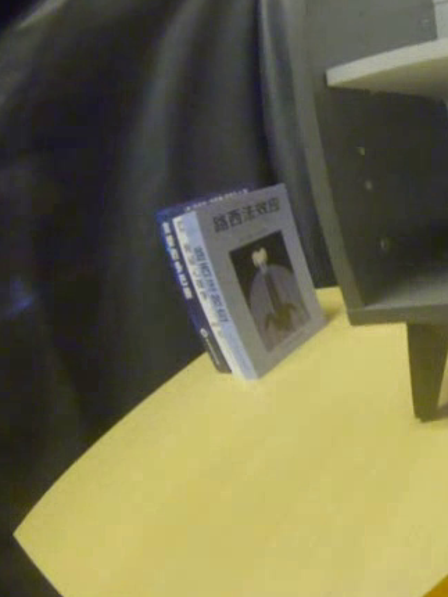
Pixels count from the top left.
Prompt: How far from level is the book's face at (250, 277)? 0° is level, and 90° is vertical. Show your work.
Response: Normal (right, down, forward): x=0.56, y=-0.01, z=-0.83
Up: x=-0.41, y=-0.89, z=-0.20
Result: 87 degrees

